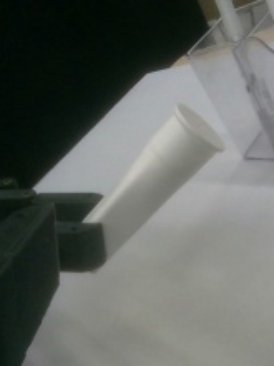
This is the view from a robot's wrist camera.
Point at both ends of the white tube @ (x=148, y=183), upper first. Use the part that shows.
(x=204, y=121) and (x=93, y=245)
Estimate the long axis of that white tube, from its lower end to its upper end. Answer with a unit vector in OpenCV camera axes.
x=0.60, y=-0.68, z=-0.41
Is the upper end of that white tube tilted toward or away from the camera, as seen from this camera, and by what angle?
24° toward.
